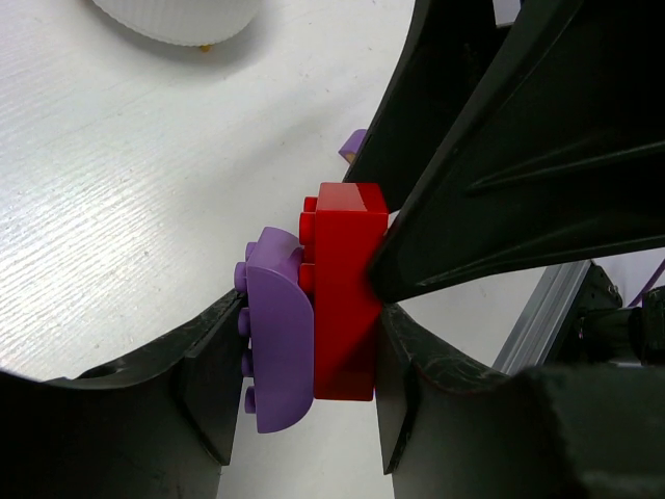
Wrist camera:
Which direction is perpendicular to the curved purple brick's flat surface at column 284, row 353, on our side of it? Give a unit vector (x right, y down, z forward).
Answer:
x=0.03, y=0.38, z=-0.93
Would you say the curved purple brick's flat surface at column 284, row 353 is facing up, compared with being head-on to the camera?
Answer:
No
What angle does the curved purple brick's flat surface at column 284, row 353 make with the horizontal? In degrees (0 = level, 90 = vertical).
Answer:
44°
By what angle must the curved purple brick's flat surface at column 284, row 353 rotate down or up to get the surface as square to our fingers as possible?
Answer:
Turn it 28° down
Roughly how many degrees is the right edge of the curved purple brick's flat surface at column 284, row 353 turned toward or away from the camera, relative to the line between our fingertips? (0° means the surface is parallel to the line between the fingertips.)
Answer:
1° away
